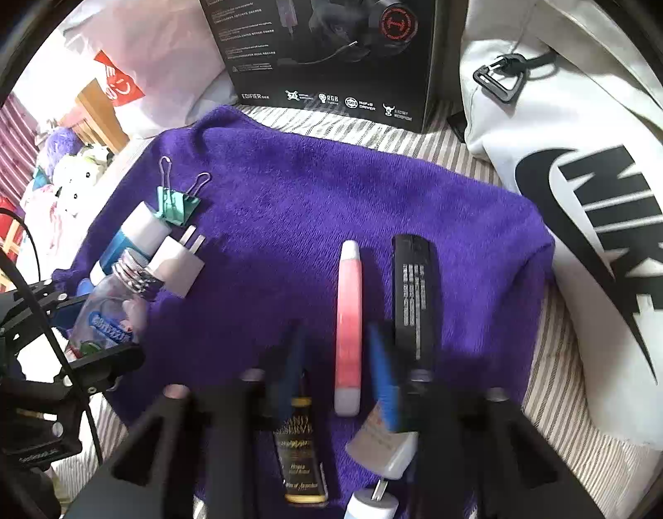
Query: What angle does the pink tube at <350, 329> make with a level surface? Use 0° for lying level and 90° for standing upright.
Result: 2 degrees
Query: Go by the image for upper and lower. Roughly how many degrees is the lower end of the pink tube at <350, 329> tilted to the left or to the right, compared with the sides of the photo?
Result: to the left by 2 degrees
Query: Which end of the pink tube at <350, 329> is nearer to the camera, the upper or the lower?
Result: the lower end
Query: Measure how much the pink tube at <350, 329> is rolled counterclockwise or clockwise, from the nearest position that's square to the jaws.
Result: clockwise by 3 degrees
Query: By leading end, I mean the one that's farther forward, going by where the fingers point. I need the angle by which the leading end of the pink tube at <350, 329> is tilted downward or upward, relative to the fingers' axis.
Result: upward by 50 degrees
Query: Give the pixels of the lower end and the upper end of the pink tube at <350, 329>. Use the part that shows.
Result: <346, 417> and <352, 240>
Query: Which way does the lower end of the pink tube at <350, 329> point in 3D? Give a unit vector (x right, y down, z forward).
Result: [-0.05, 0.90, -0.43]
